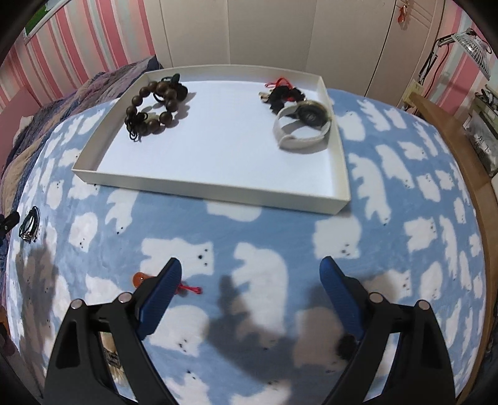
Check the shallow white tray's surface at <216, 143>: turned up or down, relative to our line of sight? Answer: Up
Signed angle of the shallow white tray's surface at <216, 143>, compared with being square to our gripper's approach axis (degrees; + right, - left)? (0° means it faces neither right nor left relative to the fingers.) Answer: 1
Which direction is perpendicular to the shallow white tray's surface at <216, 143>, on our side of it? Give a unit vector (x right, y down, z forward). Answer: x=0.01, y=-0.42, z=-0.91
